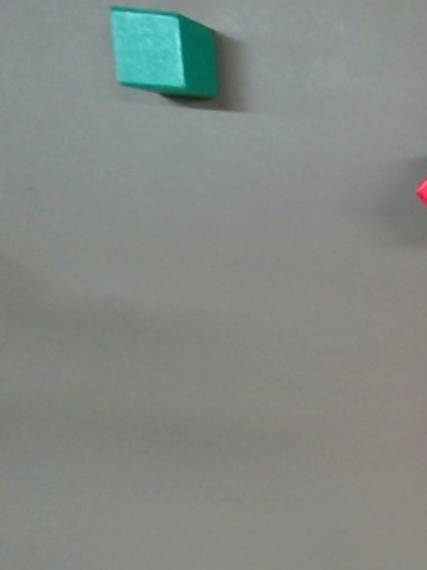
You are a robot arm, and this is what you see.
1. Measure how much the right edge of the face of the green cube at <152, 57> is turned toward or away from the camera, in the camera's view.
28 deg toward.
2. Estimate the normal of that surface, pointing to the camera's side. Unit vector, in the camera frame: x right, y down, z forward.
[-0.43, 0.15, -0.89]
